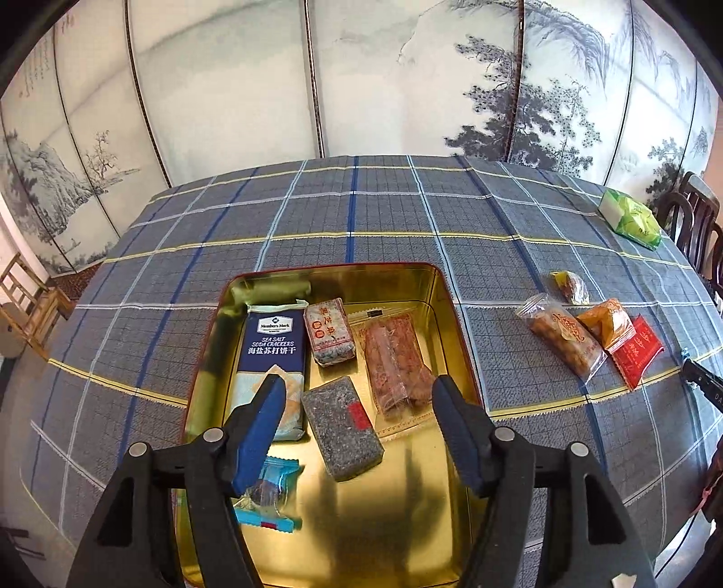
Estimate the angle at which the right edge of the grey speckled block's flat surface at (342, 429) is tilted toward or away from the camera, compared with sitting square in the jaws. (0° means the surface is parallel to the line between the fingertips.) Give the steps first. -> Normal (right, down, forward): [-0.04, -0.68, -0.73]
Line between the fingertips: [1.00, 0.01, 0.02]
Result: toward by 3 degrees
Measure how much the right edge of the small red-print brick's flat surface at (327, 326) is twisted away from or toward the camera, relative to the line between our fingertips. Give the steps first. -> Normal (right, down, forward): [0.00, -0.66, -0.75]
Line between the fingertips: [1.00, 0.01, 0.02]
Result: toward by 1 degree
